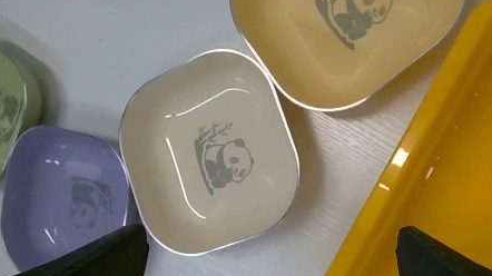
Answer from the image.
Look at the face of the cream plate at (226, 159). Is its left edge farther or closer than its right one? Farther.
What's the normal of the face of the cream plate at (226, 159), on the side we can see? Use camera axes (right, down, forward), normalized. (-0.43, -0.05, -0.90)
